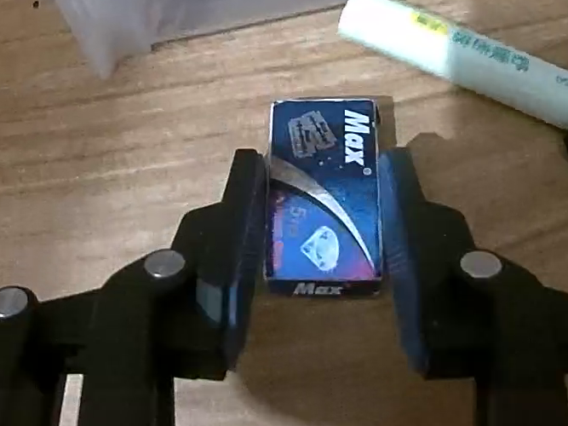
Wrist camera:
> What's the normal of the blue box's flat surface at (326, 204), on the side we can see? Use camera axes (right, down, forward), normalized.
[-0.10, -0.27, -0.96]
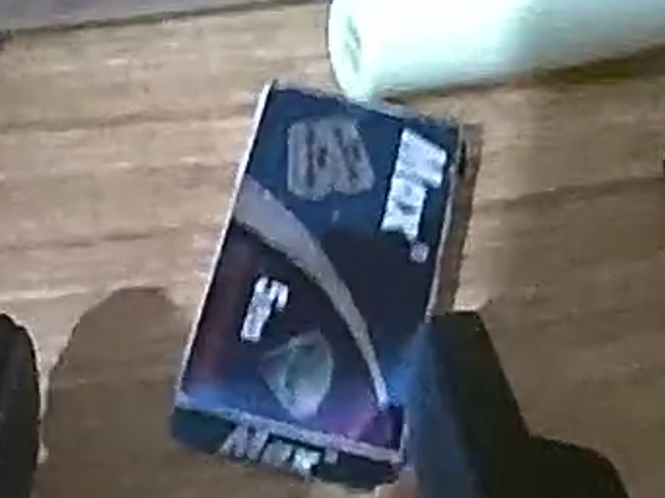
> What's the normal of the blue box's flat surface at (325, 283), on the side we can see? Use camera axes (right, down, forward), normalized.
[0.19, -0.46, -0.87]
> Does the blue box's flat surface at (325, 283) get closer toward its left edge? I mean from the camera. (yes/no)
Yes
